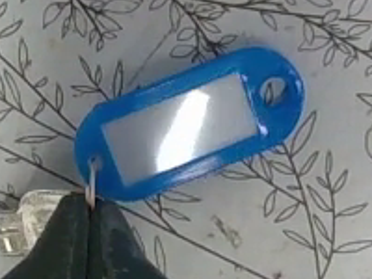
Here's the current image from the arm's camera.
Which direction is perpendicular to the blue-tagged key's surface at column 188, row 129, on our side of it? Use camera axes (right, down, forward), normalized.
(0.03, 0.23, -0.97)
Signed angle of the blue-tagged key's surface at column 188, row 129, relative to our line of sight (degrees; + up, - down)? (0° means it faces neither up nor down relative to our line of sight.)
-12
